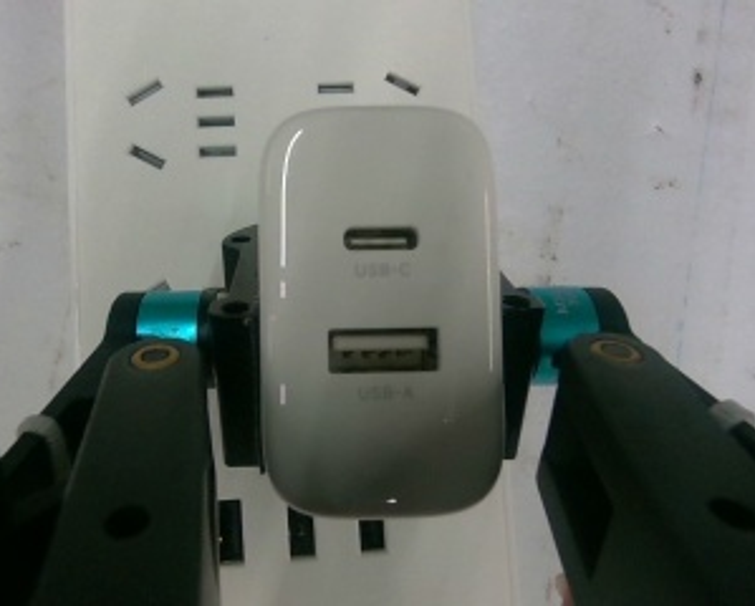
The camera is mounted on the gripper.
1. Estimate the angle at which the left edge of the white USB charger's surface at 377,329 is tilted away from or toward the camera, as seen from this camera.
toward by 7°
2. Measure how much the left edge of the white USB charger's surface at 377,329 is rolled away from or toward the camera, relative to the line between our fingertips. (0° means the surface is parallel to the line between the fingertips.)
0°
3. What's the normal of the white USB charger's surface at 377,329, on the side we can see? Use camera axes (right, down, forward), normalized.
(0.13, -0.02, -0.99)
